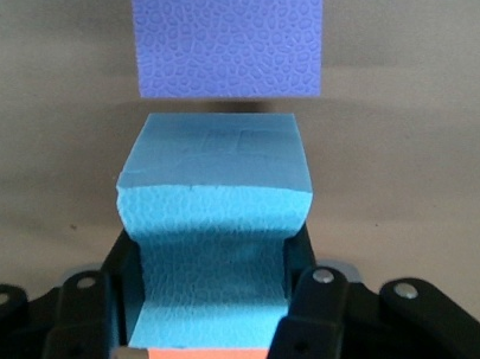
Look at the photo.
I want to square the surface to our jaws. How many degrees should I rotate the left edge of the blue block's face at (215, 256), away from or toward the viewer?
Turn it toward the viewer by 1 degree
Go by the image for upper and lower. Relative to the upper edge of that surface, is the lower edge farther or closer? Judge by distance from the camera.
Farther
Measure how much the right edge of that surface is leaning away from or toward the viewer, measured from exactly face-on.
Toward the viewer by 4 degrees
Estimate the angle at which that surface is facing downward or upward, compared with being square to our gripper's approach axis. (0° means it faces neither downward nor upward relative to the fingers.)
Downward by 11 degrees
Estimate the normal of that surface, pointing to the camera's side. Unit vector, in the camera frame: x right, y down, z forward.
x=-0.01, y=0.50, z=-0.87
